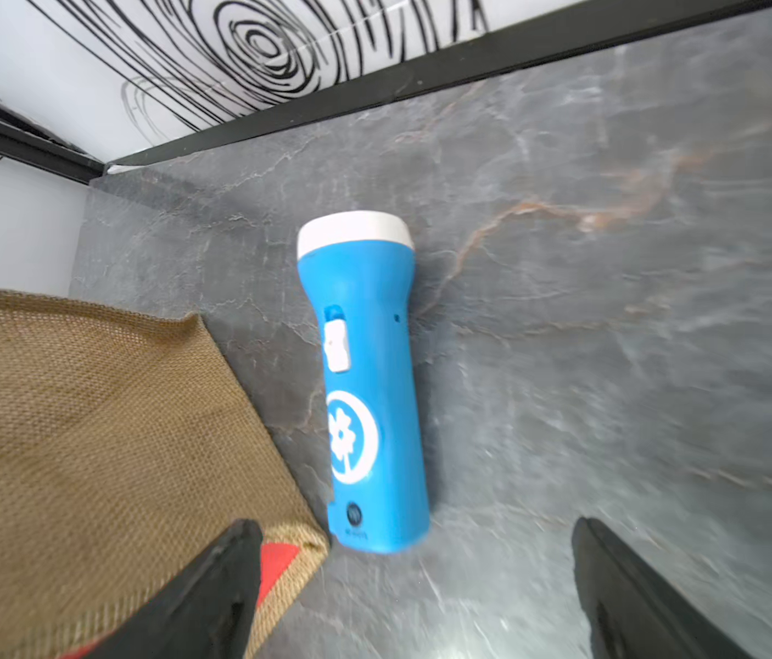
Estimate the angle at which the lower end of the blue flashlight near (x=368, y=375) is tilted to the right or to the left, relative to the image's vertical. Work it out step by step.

Ends: lower (x=383, y=554); upper (x=353, y=211)
Result: To the right by 5 degrees

